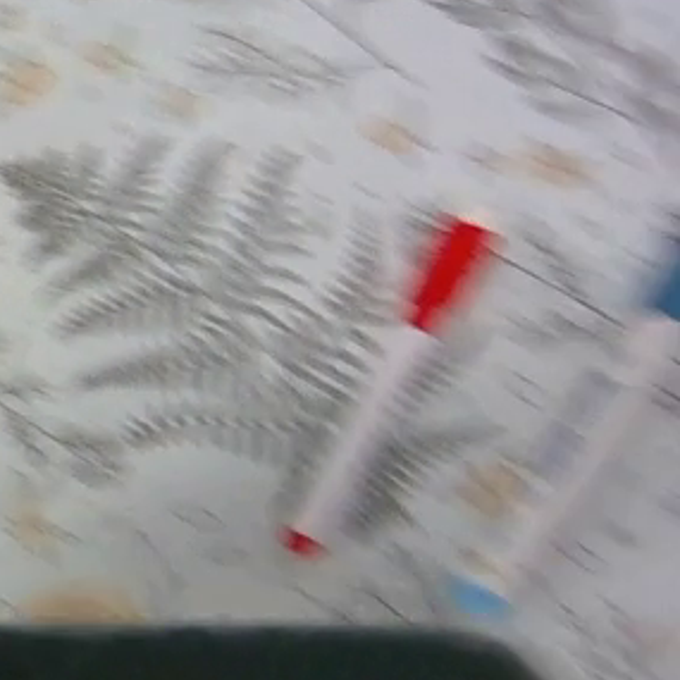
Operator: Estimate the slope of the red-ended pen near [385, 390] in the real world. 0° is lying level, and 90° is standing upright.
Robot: 1 degree.
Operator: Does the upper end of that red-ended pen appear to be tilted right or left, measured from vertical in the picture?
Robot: Right.
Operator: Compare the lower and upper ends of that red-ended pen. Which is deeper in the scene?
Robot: The upper end.
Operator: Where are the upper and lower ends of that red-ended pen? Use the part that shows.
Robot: [480, 215] and [295, 554]
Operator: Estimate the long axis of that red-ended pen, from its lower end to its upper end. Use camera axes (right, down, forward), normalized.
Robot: x=0.41, y=-0.86, z=0.32
